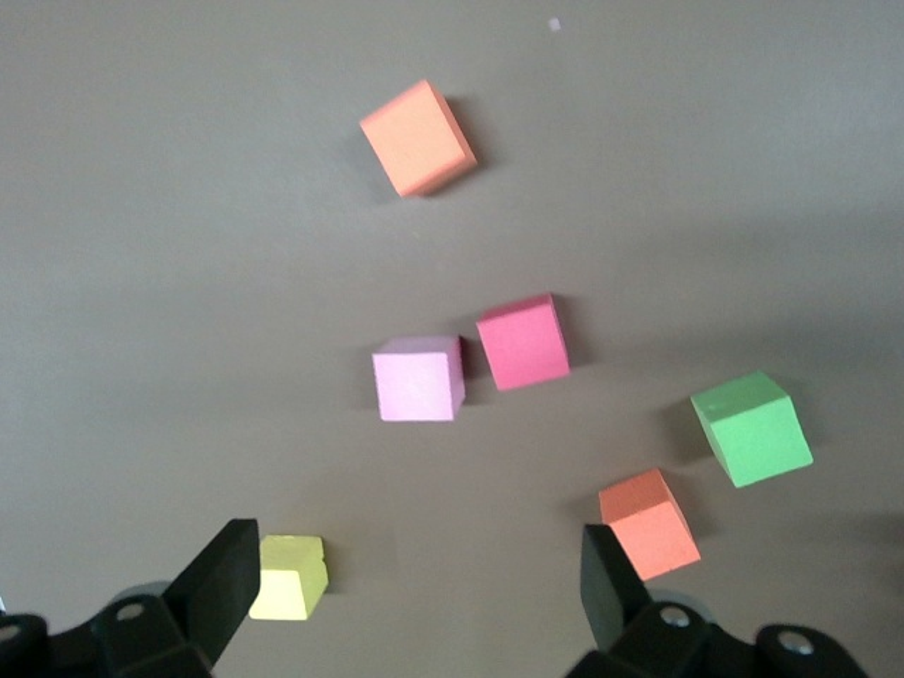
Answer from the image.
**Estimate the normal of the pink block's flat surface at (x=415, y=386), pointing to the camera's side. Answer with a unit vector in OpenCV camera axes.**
x=-0.17, y=0.24, z=-0.96

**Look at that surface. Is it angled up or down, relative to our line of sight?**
down

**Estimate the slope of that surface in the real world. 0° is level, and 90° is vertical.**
0 degrees

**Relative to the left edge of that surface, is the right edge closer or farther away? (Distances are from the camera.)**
closer

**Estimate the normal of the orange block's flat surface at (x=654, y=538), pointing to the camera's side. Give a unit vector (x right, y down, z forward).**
x=-0.18, y=0.24, z=-0.96

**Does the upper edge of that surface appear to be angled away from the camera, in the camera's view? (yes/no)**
no

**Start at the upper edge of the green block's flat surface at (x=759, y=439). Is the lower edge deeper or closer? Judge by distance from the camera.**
deeper

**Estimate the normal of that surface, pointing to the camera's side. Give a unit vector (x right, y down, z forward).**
x=-0.18, y=0.24, z=-0.95

